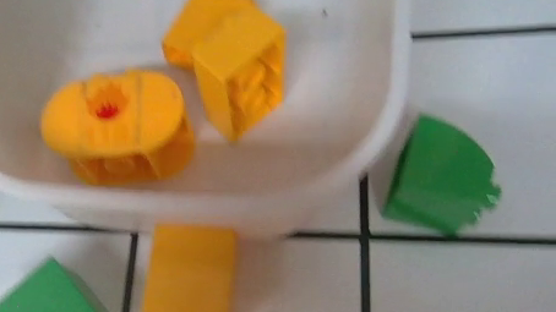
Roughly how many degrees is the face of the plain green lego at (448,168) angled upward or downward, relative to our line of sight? up by 25°
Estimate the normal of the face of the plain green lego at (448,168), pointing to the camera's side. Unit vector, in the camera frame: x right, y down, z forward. [0.01, -0.44, -0.90]
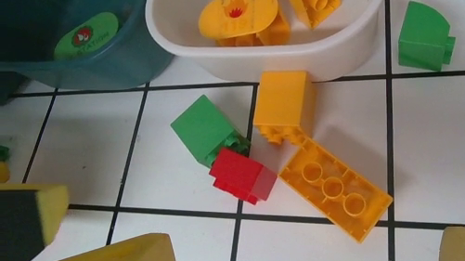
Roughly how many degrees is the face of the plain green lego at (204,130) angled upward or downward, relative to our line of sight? up by 23°
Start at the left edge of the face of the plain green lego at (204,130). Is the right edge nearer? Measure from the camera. yes
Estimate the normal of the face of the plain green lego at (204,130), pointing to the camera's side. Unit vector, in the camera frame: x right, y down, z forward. [-0.40, -0.34, -0.85]
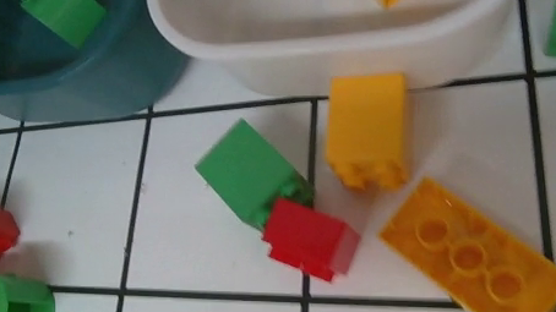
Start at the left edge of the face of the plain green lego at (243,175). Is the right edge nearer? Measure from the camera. yes
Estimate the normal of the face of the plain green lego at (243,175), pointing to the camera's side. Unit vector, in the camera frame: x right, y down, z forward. [-0.35, -0.33, -0.88]
